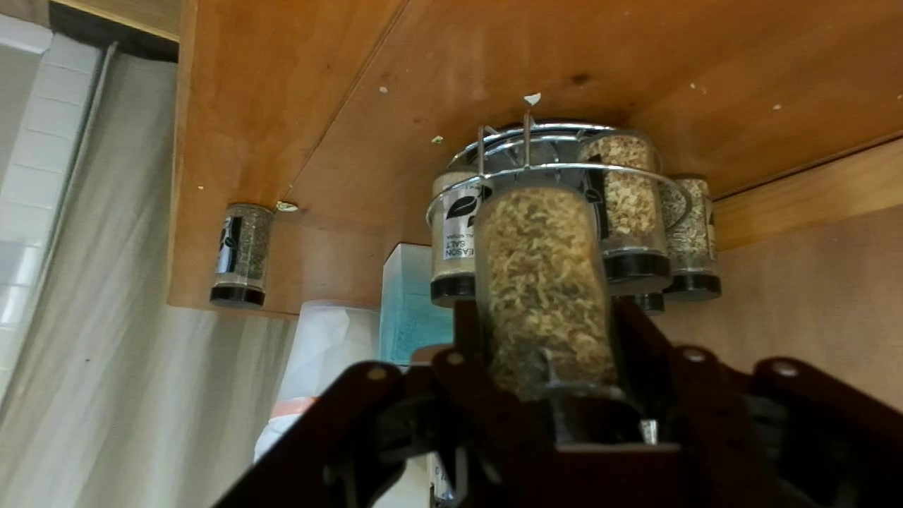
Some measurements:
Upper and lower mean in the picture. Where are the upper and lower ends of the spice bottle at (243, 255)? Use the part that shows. (250, 204) and (236, 307)
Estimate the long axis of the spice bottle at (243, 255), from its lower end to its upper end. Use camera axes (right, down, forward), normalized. [0.01, -0.95, 0.30]
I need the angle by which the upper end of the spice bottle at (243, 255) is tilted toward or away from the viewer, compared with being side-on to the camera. 16° away from the viewer.
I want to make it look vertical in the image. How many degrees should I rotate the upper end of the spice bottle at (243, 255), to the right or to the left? Turn it 8° to the left.
